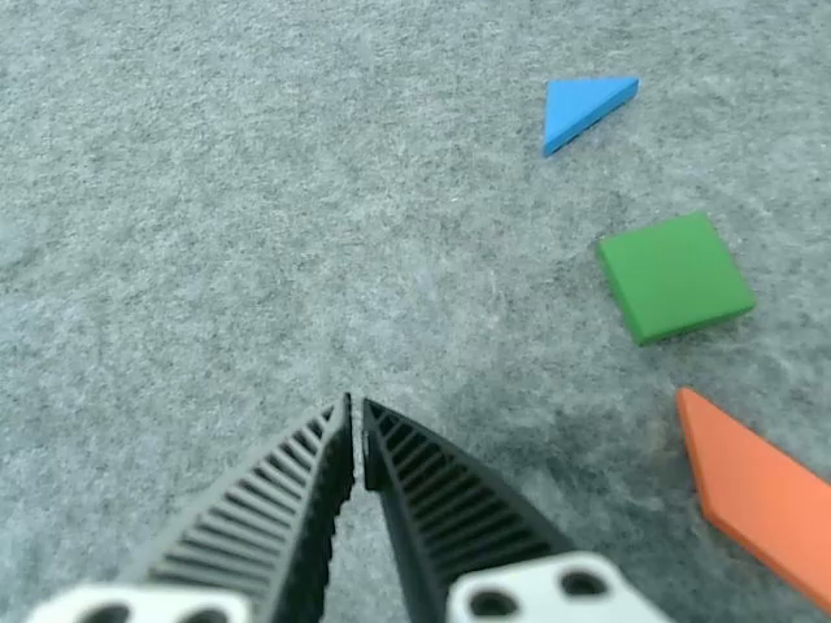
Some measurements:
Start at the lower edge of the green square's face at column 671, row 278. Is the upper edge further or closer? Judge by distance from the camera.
Further
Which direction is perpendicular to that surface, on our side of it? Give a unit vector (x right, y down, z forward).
[-0.17, -0.40, -0.90]
